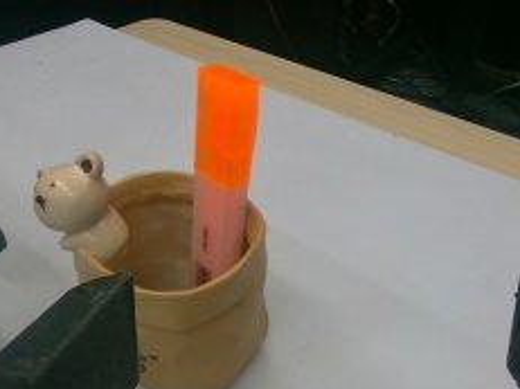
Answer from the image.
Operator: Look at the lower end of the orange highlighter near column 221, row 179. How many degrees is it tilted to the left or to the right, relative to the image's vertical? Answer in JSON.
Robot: {"direction": "left", "degrees": 4}
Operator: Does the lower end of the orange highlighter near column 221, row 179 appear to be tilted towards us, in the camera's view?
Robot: no
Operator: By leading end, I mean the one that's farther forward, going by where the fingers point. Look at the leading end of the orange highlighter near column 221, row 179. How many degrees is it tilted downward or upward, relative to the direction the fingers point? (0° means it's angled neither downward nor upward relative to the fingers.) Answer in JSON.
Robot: {"direction": "down", "degrees": 72}
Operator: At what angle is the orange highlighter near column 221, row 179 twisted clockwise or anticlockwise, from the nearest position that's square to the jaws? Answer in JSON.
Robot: {"direction": "clockwise", "degrees": 8}
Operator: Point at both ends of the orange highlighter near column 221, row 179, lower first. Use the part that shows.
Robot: column 214, row 285 and column 230, row 66
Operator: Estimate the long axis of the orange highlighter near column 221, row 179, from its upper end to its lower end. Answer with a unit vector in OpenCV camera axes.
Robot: [-0.11, 0.88, 0.46]
